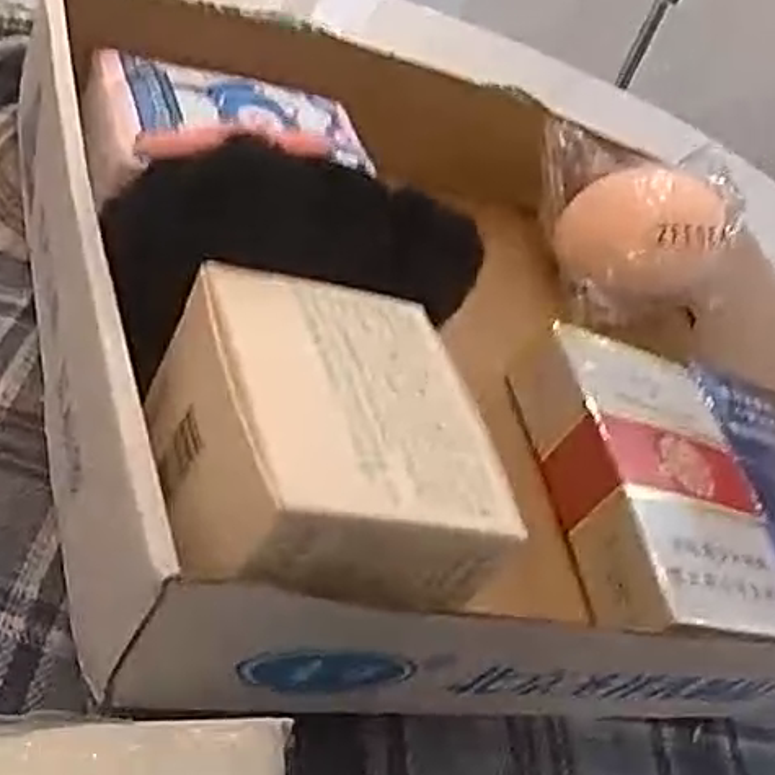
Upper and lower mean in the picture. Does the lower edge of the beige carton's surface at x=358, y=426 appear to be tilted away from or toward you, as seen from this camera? Toward.
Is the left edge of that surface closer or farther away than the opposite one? Closer.
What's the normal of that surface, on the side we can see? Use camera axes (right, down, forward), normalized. x=0.47, y=-0.67, z=-0.57
